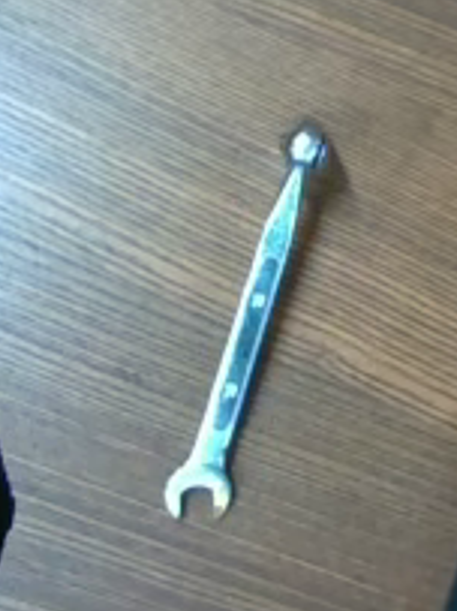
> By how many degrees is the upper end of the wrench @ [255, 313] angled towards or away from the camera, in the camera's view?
away by 4°
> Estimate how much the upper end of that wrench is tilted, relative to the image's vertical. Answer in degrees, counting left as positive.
-17
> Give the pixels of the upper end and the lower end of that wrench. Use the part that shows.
[315, 124] and [190, 520]
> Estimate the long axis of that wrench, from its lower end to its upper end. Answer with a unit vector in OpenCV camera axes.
x=0.29, y=-0.95, z=0.08
